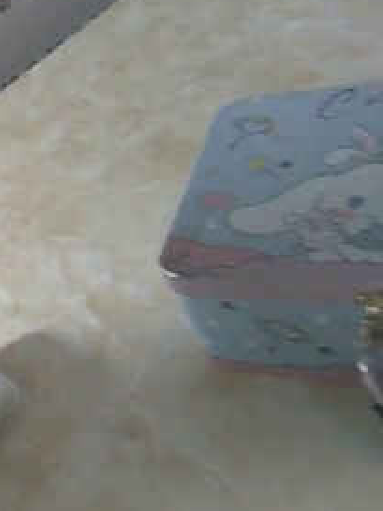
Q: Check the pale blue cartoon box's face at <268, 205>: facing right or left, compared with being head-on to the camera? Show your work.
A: Normal (right, down, forward): (-0.24, -0.67, -0.70)
Result: left
